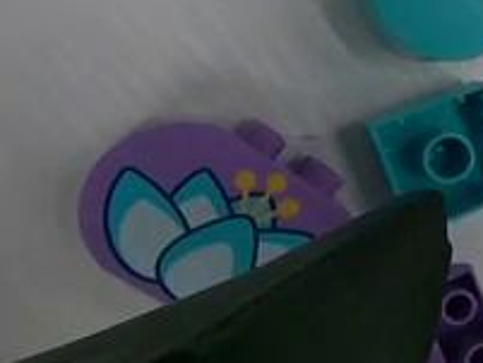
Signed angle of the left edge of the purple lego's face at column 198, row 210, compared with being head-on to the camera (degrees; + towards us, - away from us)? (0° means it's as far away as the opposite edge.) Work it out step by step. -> Normal (right, down, forward): (-0.01, 0.08, -1.00)
Result: -2
